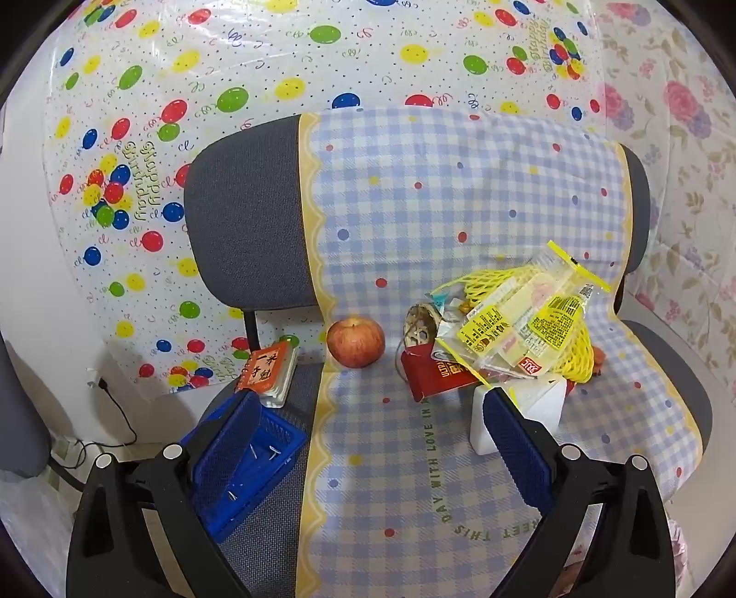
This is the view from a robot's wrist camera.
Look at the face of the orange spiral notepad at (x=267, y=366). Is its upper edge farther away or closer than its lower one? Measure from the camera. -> farther away
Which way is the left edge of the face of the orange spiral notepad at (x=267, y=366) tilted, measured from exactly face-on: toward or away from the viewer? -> away
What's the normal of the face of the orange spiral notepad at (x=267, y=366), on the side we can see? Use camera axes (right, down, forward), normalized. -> (-0.36, -0.81, -0.47)
